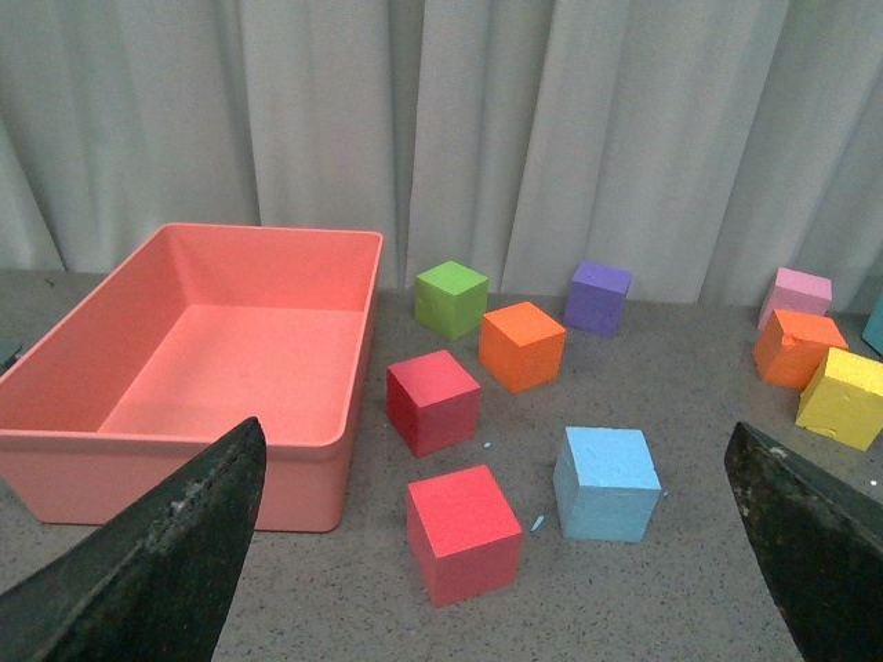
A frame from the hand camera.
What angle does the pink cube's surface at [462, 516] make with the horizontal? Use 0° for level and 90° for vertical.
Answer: 2 degrees
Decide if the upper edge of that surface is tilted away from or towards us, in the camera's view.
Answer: away
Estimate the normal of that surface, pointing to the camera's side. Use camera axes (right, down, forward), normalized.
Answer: x=0.04, y=-0.81, z=-0.58
